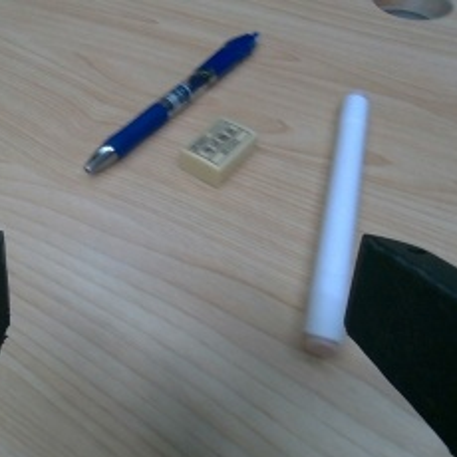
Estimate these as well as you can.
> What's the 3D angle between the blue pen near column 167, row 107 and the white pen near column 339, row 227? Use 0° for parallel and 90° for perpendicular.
18 degrees.
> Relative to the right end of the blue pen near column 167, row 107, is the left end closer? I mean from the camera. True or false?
True.
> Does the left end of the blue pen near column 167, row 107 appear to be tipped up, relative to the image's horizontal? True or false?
False.
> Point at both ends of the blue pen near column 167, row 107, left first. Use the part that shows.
column 87, row 172 and column 256, row 33
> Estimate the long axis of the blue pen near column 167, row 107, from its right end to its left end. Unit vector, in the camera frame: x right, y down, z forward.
x=-0.54, y=0.62, z=-0.57
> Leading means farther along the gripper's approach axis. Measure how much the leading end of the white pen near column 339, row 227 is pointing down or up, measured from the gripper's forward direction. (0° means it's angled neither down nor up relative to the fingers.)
Up by 36 degrees.
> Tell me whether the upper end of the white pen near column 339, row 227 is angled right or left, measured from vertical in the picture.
Right.
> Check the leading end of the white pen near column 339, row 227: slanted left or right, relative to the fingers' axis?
Right.
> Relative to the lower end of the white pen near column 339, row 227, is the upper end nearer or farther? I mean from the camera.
Farther.
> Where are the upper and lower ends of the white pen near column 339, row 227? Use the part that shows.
column 360, row 92 and column 318, row 355
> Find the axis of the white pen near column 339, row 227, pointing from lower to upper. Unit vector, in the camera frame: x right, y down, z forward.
x=0.25, y=-0.74, z=0.63
